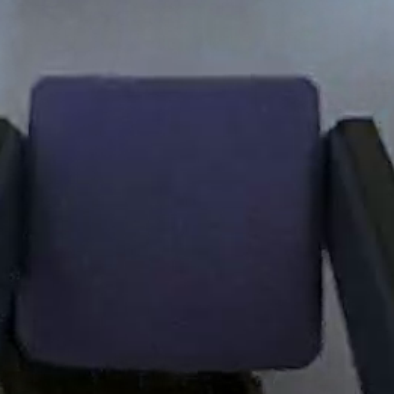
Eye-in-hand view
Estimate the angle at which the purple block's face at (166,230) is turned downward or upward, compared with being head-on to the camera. Downward by 9 degrees.
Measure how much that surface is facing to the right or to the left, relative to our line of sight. To the left by 5 degrees.
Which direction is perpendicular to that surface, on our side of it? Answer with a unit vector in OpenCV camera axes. (-0.06, 0.11, -0.99)
